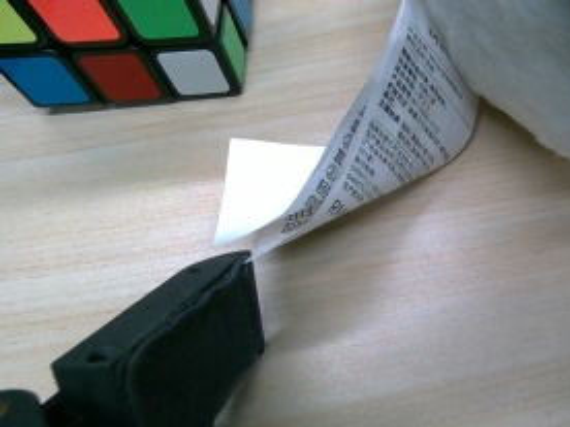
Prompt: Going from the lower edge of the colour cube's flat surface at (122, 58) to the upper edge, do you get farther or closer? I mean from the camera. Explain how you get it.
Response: Normal (right, down, forward): x=-0.04, y=0.84, z=-0.54
Result: closer

